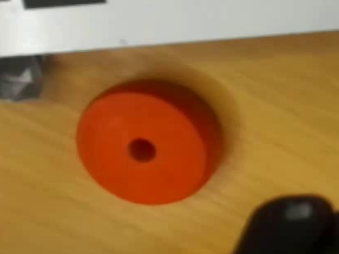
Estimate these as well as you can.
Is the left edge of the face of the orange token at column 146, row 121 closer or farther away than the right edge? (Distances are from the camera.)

Farther away.

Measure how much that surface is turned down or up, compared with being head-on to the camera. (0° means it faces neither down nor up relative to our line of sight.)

Down by 28 degrees.

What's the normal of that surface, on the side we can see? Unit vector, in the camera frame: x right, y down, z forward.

(-0.45, 0.42, -0.79)

